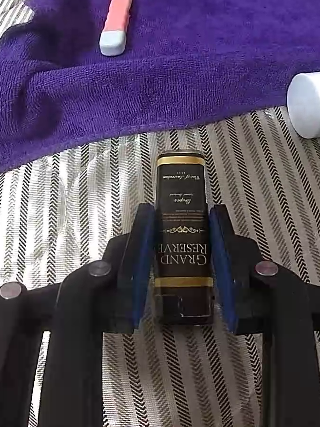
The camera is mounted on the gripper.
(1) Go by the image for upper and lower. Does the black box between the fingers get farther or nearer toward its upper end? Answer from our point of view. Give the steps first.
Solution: Ends: upper (181, 151); lower (184, 325)
Axis, lower to upper (right, down, forward): (0.01, -0.95, 0.32)
Result: farther
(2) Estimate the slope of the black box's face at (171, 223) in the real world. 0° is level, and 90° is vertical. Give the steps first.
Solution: Normal (right, down, forward): (-0.08, -0.35, -0.94)
Up: (-0.02, -0.34, -0.94)
Result: 3 degrees
